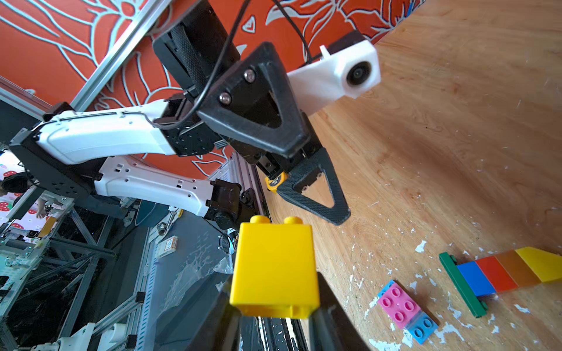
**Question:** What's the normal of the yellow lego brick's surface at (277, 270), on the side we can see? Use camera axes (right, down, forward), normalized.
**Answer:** [0.01, -0.60, -0.80]

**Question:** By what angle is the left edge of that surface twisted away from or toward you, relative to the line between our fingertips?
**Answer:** 1° away

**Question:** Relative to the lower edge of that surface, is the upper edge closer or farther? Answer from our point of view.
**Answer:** Farther

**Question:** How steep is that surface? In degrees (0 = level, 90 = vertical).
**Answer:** 33°

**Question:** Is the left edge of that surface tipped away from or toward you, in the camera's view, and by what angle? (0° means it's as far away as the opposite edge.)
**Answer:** 1° away

